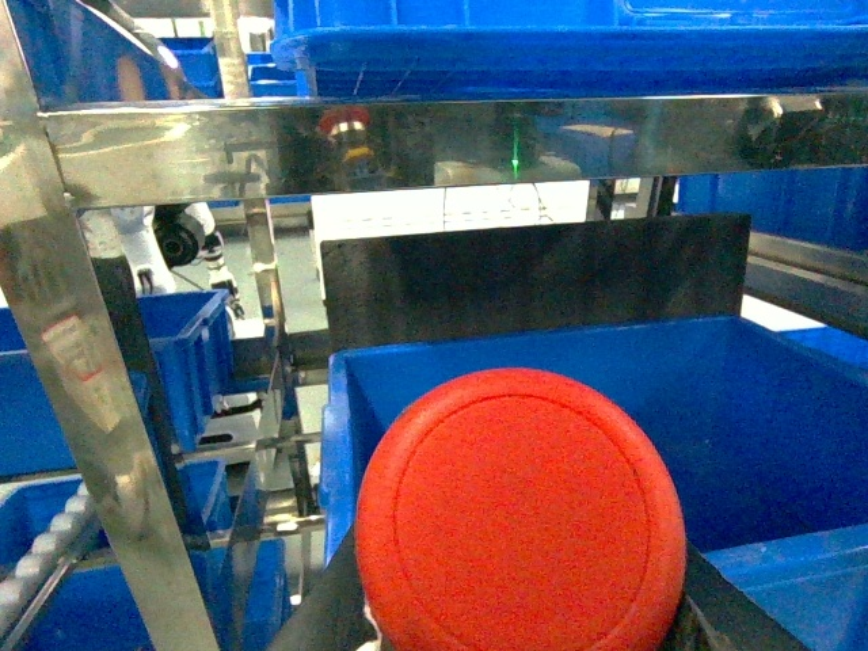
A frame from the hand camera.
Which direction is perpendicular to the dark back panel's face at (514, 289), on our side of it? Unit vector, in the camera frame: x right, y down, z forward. x=0.17, y=0.27, z=-0.95
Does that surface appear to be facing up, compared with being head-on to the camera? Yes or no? no
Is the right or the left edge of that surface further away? right
